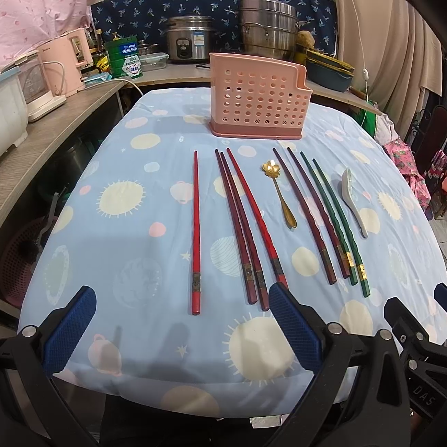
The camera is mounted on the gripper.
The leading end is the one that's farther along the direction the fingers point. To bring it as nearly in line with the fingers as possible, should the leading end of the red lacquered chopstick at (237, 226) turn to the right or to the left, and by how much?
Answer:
Turn it right by 2°
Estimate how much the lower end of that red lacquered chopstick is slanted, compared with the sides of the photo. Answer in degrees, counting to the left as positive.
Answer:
-14
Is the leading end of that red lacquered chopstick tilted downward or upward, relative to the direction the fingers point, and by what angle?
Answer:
Up by 36°
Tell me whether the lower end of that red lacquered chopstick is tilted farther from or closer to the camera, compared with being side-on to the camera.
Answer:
Closer
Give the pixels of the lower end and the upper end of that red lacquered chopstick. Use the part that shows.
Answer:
(253, 304) and (215, 149)
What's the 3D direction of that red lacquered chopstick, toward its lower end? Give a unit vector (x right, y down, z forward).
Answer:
x=0.16, y=0.78, z=-0.60
